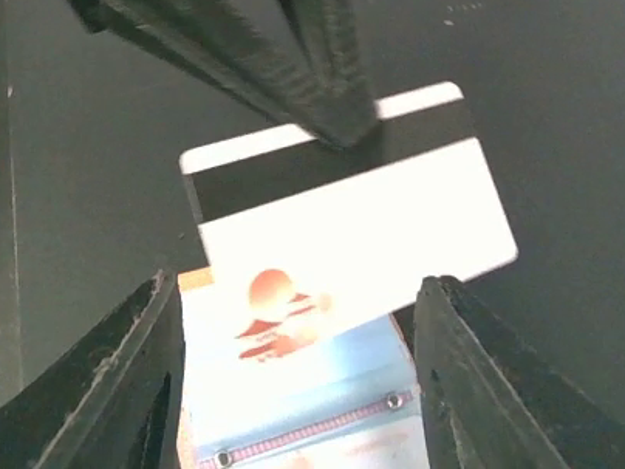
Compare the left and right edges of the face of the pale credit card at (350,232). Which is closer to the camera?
The left edge

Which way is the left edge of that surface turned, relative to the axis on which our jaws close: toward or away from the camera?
Toward the camera

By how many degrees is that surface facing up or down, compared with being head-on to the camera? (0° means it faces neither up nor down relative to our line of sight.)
5 degrees up

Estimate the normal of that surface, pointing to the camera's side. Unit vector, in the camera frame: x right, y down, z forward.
[0.38, -0.07, -0.92]

